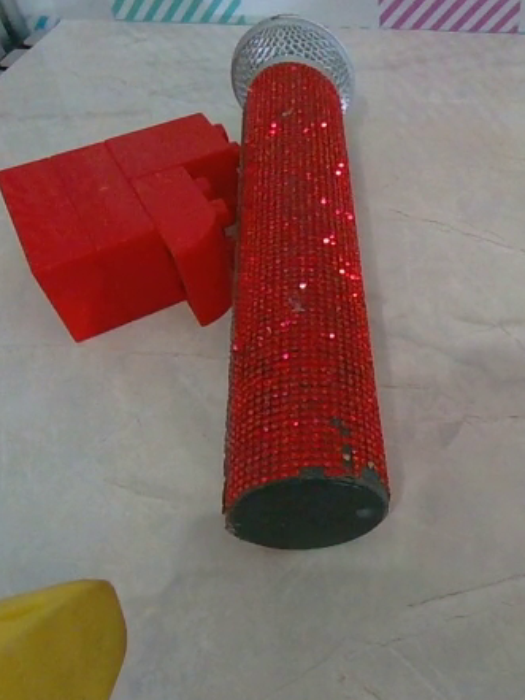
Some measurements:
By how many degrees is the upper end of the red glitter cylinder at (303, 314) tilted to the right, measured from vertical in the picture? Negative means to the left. -3
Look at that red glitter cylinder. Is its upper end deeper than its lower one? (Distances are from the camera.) yes
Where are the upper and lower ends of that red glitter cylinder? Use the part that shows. (290, 62) and (316, 547)
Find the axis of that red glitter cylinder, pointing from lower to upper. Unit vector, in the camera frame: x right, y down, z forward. (0.00, -0.76, 0.66)
